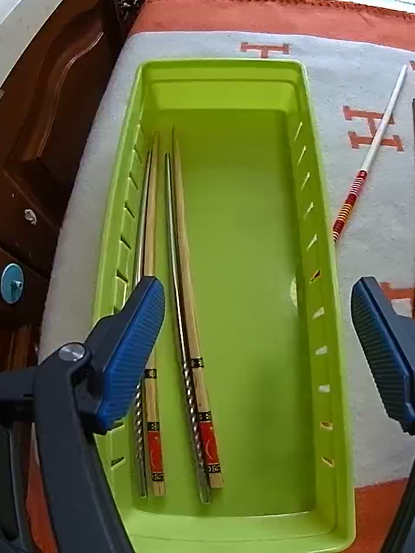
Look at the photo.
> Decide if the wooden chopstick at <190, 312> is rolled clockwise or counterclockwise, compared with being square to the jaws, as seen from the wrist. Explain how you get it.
Ends: upper <175, 131>; lower <218, 487>
Axis, lower to upper (right, down, forward): x=-0.11, y=-0.95, z=0.28
Fingers: x=0.11, y=-0.48, z=0.87
Result: Counterclockwise.
